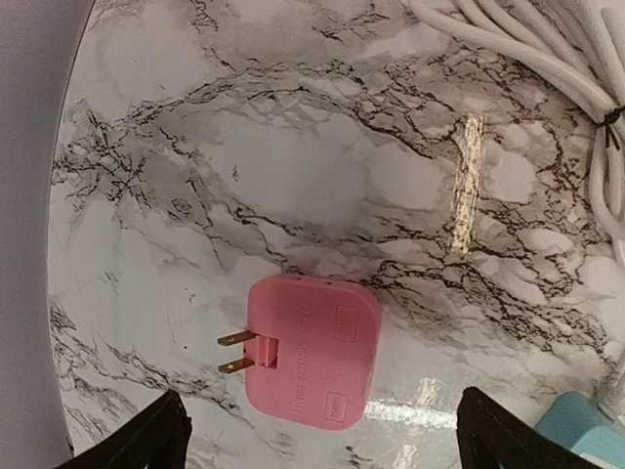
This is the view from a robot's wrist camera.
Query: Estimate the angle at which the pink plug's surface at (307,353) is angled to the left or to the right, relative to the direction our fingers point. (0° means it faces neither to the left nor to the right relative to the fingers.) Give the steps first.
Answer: Normal (right, down, forward): [-0.26, 0.02, -0.97]
Fingers: [0.02, -0.40, 0.92]
Result: 15 degrees to the left
